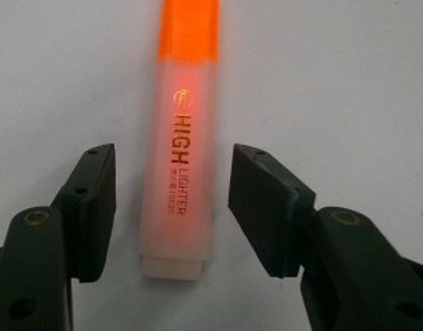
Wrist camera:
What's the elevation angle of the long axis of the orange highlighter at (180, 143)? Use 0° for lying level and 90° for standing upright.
4°
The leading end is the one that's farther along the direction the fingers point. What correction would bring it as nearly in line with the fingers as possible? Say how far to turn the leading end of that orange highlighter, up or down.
turn it 66° down
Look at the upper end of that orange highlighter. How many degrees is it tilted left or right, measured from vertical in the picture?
3° right
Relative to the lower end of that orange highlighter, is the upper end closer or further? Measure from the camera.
further
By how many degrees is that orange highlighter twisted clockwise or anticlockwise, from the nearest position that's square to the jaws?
4° clockwise
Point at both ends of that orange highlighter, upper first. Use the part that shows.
(188, 0) and (172, 278)
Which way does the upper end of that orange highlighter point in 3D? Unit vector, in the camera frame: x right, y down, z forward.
[0.04, -0.99, 0.12]
